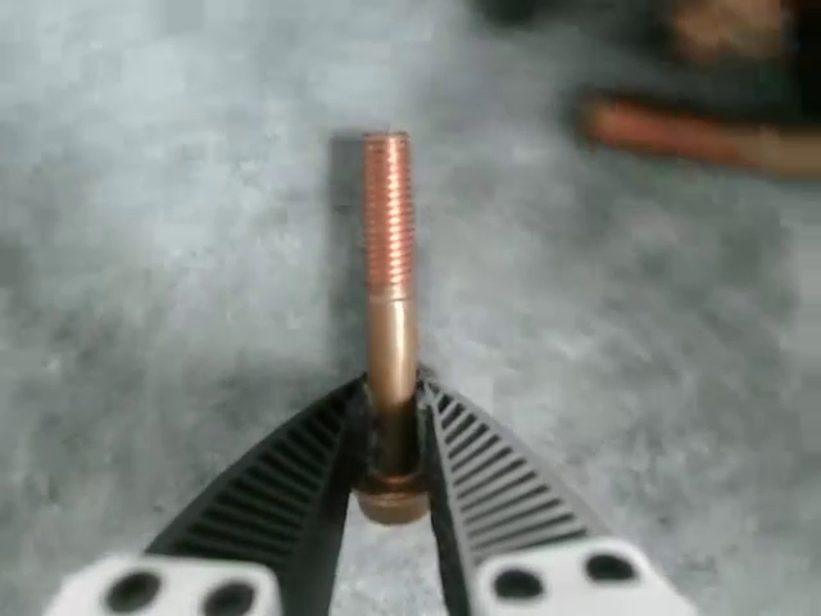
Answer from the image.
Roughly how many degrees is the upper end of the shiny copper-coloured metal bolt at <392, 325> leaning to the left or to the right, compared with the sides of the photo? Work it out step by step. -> Ends: upper <389, 132>; lower <396, 523>
Result: to the left by 1 degree
